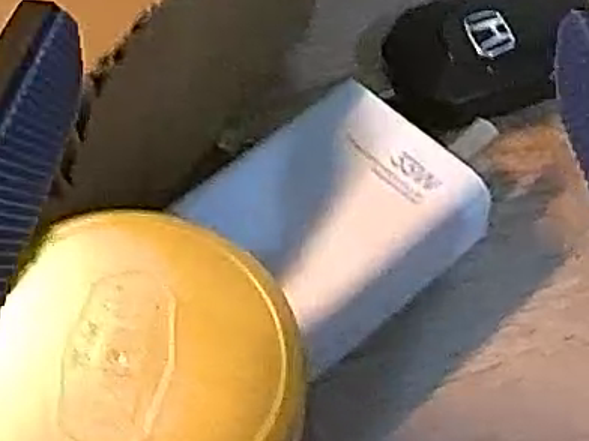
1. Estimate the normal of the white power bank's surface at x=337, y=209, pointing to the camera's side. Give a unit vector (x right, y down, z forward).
(-0.08, -0.47, -0.88)
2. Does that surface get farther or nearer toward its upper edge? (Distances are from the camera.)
Farther.
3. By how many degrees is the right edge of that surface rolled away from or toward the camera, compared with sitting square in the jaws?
4° toward.
